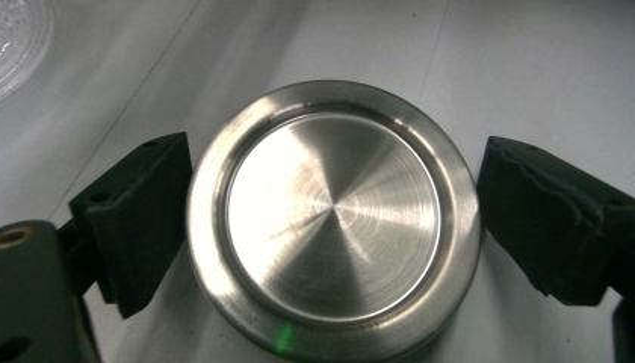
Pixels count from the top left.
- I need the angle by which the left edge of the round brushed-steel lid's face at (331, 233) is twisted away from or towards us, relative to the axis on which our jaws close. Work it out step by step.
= Normal (right, down, forward): x=0.02, y=-0.33, z=-0.94
Line between the fingertips: x=1.00, y=0.00, z=0.01
Result: 1° towards
